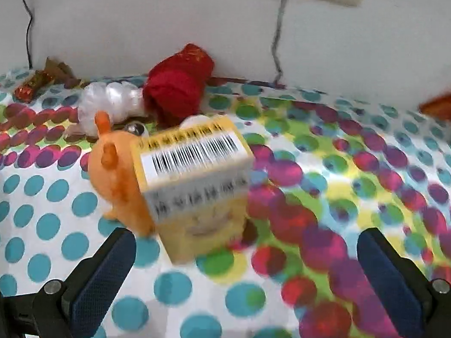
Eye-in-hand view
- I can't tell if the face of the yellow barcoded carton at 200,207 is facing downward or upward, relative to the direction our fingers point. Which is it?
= down
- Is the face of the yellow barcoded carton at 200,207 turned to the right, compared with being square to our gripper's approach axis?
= yes
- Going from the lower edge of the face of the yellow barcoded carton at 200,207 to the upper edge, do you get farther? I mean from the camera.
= no
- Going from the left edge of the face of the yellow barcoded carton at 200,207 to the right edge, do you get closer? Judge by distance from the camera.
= no
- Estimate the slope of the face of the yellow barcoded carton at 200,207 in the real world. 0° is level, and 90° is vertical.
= 89 deg
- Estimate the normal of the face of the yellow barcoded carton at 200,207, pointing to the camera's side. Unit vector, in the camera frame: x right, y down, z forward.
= [0.42, 0.69, -0.59]
